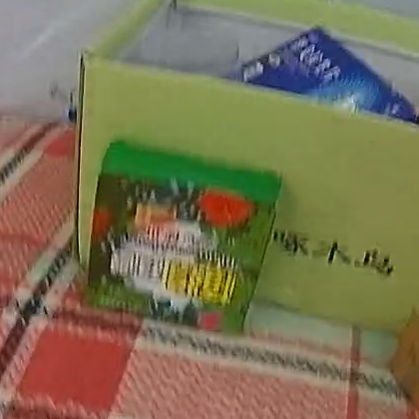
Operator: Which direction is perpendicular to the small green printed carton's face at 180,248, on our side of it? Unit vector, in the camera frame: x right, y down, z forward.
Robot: (-0.10, 0.52, -0.85)
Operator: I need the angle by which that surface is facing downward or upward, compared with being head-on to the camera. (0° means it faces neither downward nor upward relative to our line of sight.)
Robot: 35 degrees down
